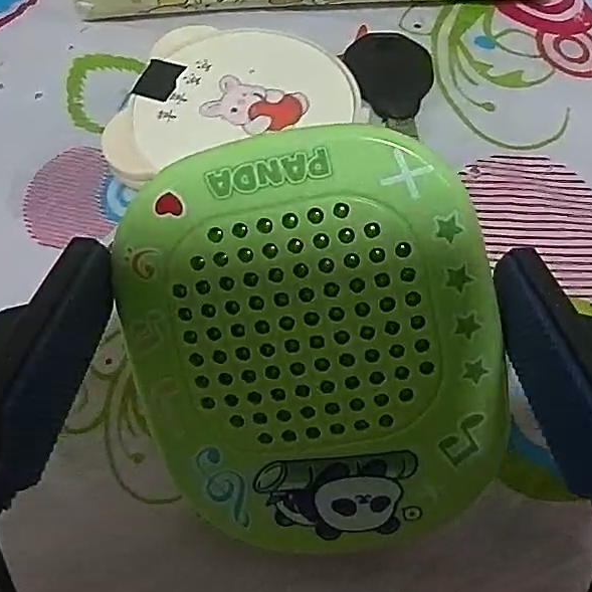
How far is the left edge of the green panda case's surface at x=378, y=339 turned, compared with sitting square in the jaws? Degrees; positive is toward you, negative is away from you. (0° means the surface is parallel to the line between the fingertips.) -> -8
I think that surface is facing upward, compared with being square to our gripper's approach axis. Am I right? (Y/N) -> Y
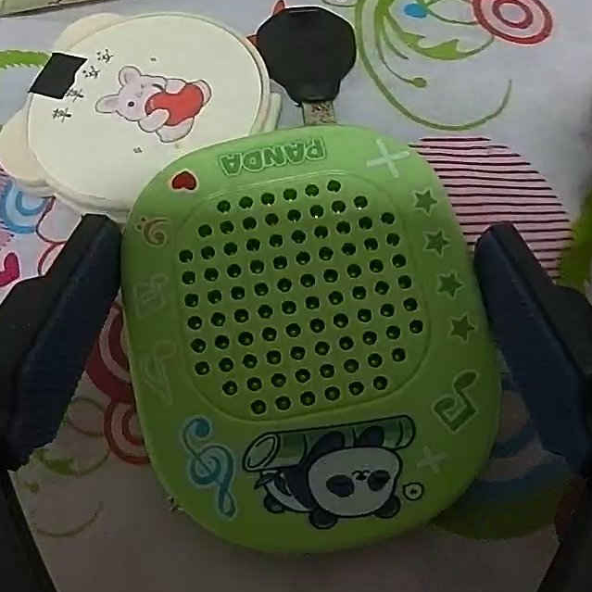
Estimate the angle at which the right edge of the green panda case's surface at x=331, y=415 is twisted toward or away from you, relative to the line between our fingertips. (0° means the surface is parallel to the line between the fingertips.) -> toward me by 3°
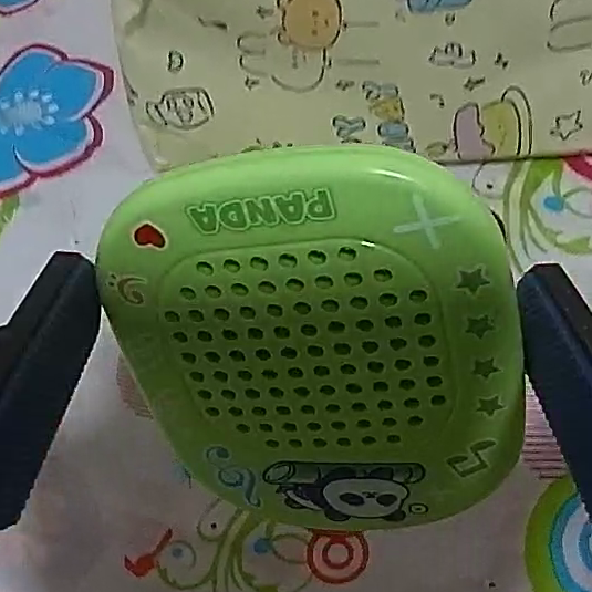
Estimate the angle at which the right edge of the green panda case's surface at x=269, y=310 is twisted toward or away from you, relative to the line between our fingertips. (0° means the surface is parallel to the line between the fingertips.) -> toward me by 11°
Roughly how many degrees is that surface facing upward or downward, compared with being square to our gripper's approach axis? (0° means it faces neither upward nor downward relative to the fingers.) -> downward by 2°
